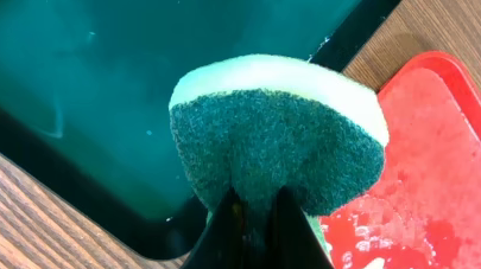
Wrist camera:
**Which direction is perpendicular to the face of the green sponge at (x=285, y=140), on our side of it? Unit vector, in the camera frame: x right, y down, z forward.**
(-0.07, 0.68, -0.73)

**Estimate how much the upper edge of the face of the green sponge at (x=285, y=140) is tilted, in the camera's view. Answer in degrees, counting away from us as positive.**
-44

